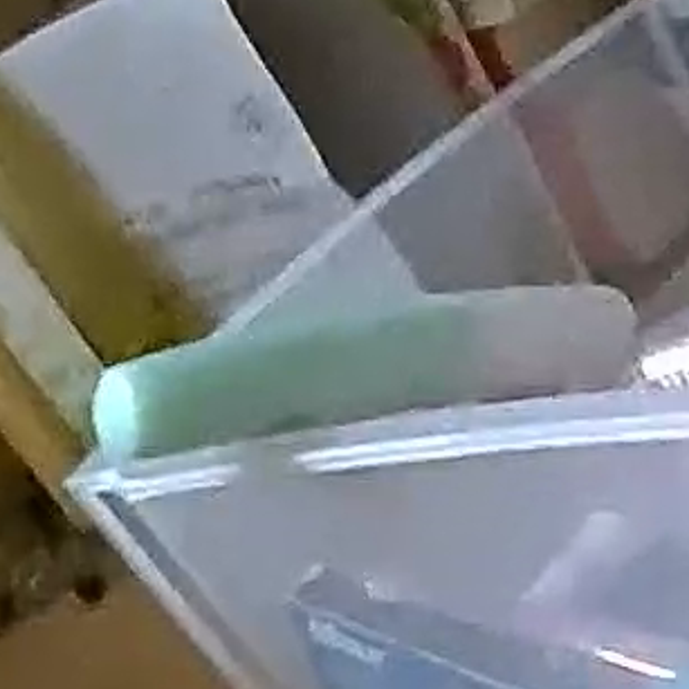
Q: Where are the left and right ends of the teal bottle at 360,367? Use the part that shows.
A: 91,424 and 634,327
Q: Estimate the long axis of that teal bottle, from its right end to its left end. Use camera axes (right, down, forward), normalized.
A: (-0.94, 0.13, -0.31)
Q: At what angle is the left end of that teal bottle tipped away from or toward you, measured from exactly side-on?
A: Toward me by 20°.
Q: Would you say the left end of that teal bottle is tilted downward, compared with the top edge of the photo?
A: Yes.
